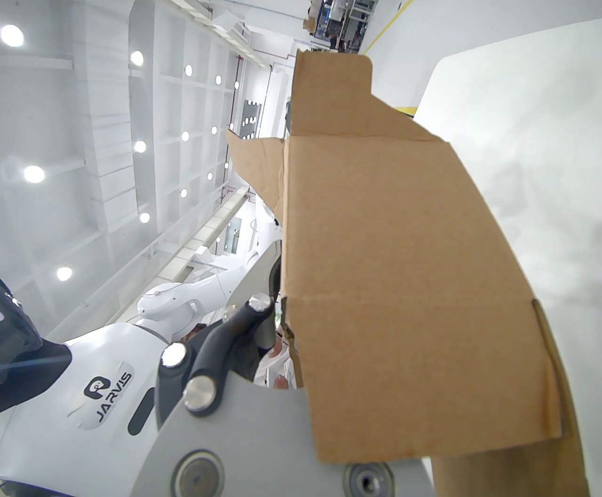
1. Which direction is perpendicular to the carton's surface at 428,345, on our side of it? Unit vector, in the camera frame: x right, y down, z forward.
(0.01, -0.44, -0.90)
